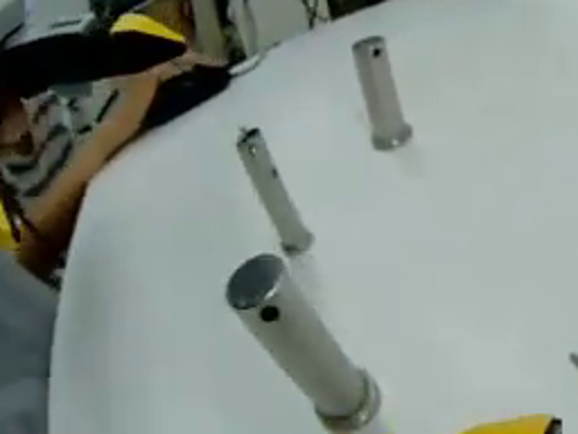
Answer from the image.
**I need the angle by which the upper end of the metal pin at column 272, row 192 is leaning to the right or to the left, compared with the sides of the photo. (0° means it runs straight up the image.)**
27 deg left

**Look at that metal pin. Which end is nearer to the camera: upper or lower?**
upper

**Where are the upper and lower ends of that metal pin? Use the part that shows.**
column 243, row 130 and column 304, row 251

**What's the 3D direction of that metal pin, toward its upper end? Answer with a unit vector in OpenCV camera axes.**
x=-0.43, y=-0.74, z=-0.52

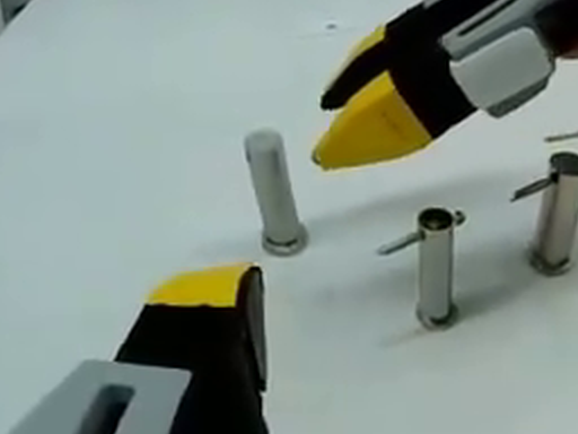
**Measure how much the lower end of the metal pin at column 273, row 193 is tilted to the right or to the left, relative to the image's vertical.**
13 deg right

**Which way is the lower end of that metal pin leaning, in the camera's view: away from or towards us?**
away

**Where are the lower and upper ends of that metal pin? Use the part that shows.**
column 290, row 255 and column 260, row 129

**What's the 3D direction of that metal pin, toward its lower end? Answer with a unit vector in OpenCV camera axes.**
x=0.16, y=0.75, z=0.64

